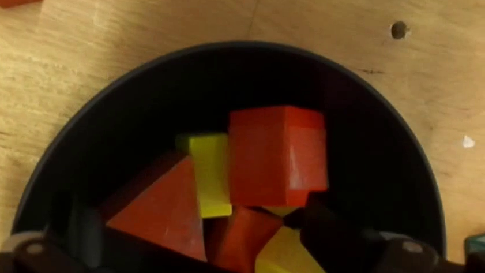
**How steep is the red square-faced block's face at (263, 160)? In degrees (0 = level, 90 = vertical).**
59°

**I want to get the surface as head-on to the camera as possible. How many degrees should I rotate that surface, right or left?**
turn it right by 32°

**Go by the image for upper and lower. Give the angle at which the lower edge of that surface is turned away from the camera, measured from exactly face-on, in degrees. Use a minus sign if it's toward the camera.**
-1

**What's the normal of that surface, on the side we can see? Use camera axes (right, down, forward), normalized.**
(-0.57, -0.05, -0.82)

